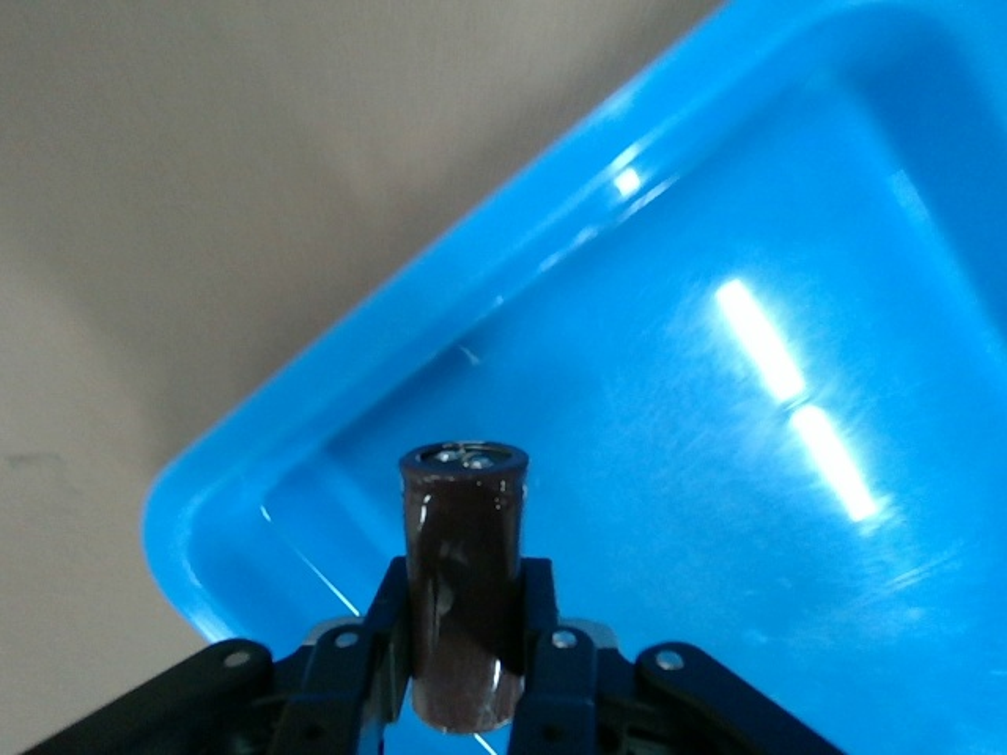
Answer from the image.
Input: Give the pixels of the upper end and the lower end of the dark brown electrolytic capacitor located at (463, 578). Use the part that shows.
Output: (463, 443) and (464, 732)
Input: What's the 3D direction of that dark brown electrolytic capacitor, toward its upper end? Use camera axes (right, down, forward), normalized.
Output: [0.01, -1.00, -0.09]
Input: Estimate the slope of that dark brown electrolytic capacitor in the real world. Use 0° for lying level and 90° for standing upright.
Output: 11 deg
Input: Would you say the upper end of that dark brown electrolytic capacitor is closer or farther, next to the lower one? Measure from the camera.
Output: closer
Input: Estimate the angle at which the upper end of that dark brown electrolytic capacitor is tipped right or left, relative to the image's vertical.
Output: 0 deg
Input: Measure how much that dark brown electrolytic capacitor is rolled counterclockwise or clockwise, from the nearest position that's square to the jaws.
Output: 1 deg clockwise
